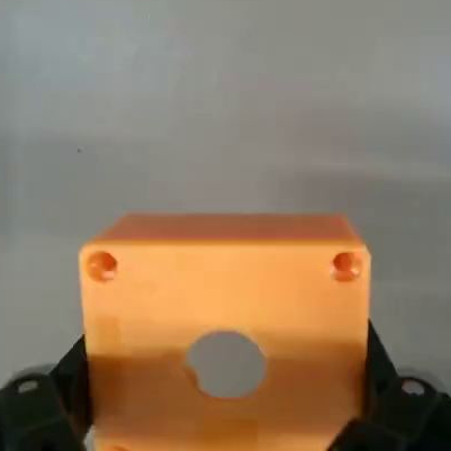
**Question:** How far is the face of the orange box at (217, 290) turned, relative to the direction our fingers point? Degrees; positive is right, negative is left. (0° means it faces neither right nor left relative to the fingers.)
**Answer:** 1

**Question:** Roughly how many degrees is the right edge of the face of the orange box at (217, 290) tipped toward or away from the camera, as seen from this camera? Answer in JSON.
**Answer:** {"direction": "toward", "degrees": 6}

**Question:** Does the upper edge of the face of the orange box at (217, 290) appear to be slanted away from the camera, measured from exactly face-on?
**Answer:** No.

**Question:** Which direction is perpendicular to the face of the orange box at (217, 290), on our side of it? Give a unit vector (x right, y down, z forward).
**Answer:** (-0.08, 0.20, -0.98)

